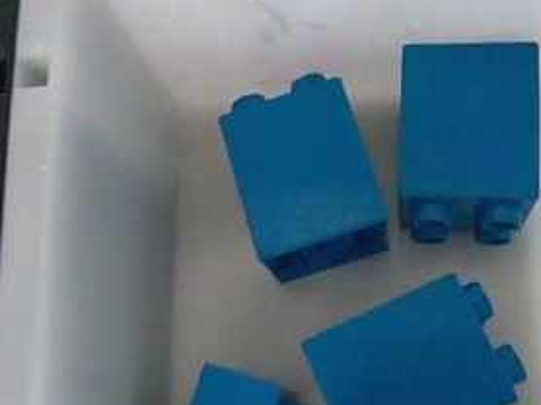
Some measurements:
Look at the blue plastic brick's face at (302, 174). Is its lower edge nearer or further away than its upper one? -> nearer
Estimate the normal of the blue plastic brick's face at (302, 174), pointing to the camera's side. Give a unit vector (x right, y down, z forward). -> x=-0.14, y=-0.27, z=-0.95
